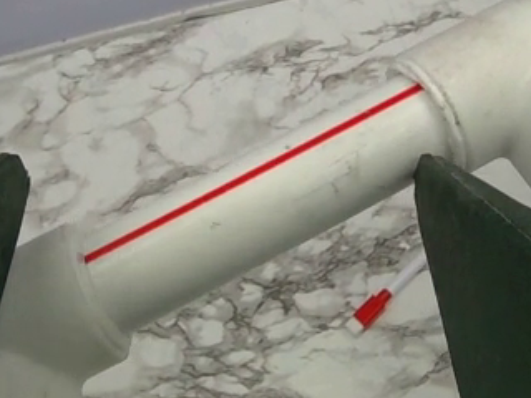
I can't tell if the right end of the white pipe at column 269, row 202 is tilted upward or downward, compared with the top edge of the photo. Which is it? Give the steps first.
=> Ends: right column 434, row 107; left column 99, row 300
Result: Up.
